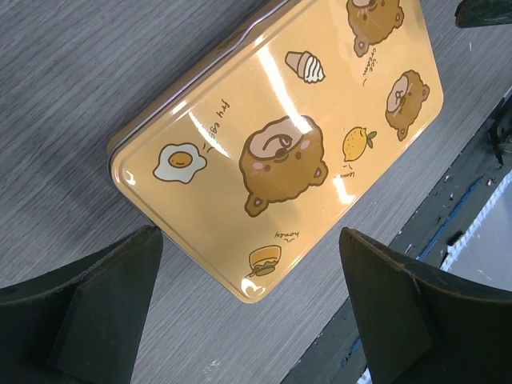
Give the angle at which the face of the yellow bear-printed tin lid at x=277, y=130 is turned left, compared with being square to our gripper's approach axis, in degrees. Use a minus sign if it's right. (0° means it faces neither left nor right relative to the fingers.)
-30
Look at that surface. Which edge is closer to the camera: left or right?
Left
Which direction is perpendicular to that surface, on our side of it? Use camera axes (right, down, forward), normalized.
[0.45, 0.28, -0.85]
